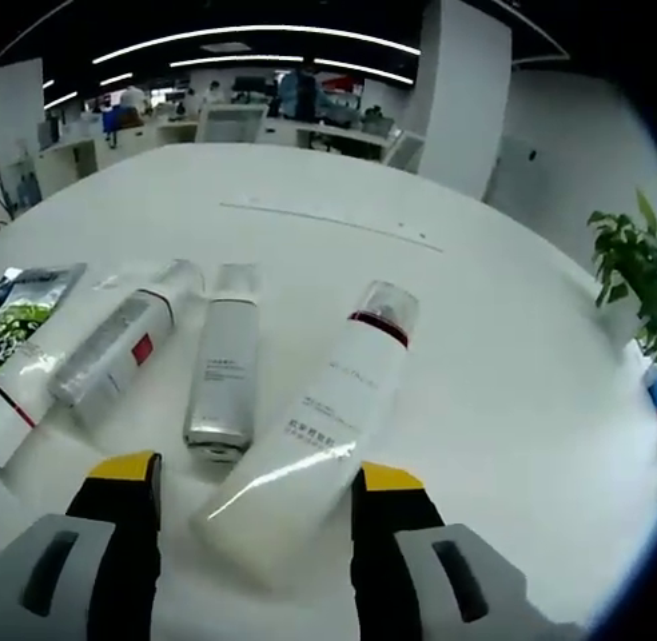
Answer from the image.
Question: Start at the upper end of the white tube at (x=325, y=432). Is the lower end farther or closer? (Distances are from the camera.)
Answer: Closer.

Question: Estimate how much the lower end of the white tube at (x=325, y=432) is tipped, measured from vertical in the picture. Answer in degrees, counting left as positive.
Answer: 32

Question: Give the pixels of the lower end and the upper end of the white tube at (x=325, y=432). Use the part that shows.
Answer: (x=229, y=561) and (x=400, y=289)

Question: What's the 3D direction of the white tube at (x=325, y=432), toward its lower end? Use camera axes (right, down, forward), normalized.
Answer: [-0.42, 0.55, -0.72]

